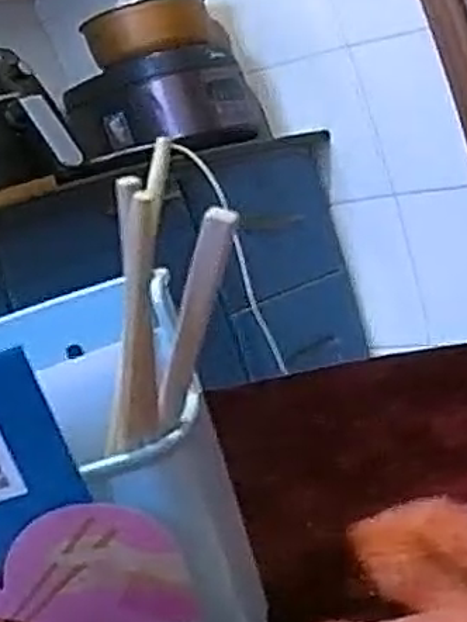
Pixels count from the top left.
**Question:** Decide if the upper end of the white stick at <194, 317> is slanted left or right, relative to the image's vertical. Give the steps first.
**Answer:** Ends: upper <224, 207>; lower <166, 428>
Result: right

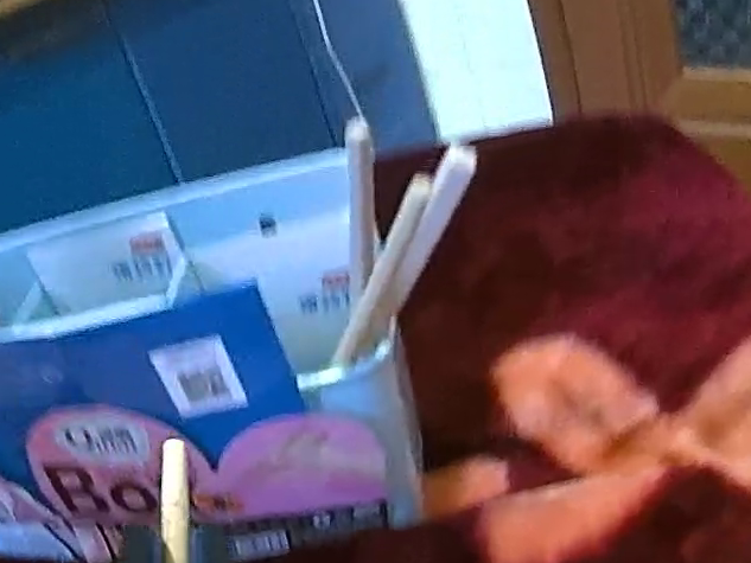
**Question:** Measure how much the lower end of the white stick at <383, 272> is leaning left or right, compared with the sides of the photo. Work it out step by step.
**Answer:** Ends: lower <338, 367>; upper <426, 176>
Result: 25 deg left

